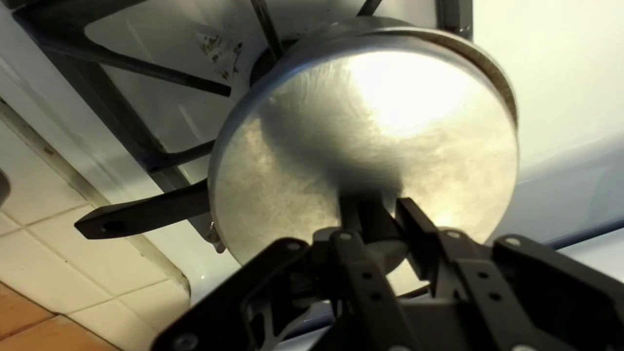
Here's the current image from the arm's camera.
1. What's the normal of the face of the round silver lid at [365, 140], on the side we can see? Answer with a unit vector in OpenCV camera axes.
x=0.11, y=0.50, z=-0.86
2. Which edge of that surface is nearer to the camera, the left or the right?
left
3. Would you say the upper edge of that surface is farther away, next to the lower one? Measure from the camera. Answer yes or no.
no
